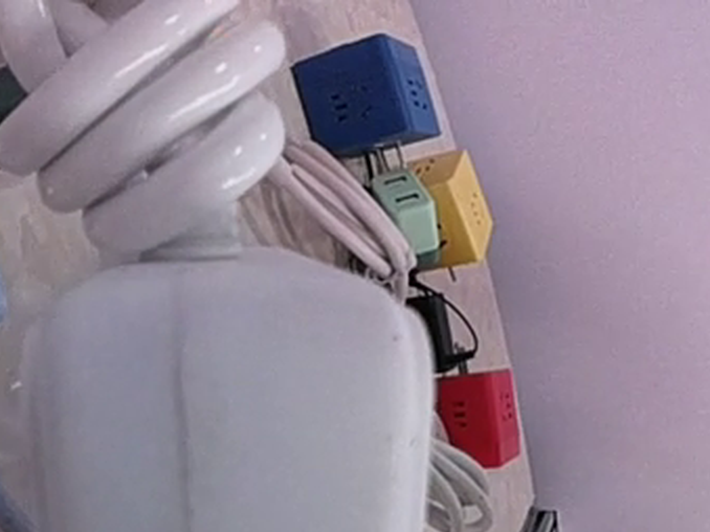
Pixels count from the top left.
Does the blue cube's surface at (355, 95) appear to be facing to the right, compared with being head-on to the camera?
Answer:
No
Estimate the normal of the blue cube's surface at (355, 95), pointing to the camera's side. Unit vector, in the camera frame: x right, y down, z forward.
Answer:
(-0.38, 0.13, -0.92)
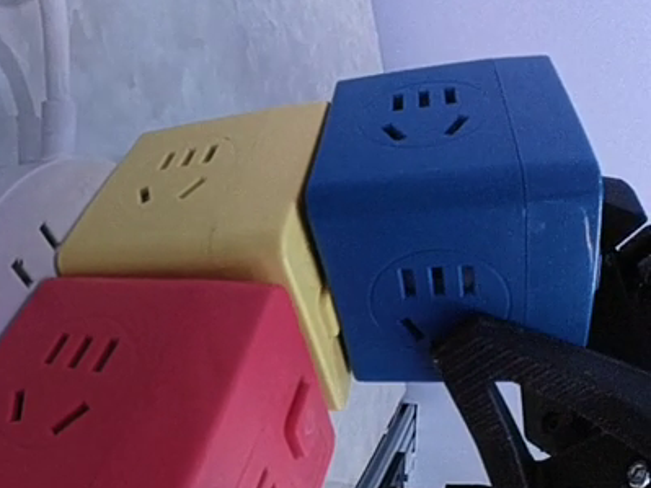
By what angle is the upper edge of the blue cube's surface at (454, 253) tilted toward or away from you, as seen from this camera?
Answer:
35° toward me
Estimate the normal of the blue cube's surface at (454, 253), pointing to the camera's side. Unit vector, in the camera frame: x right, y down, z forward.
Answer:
(-0.15, 0.57, -0.81)
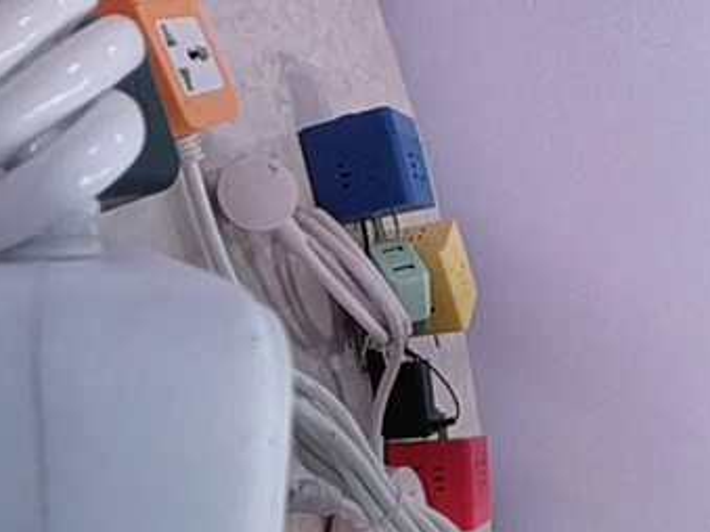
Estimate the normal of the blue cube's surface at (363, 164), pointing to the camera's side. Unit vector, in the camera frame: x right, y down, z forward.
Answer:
(-0.34, 0.07, -0.94)
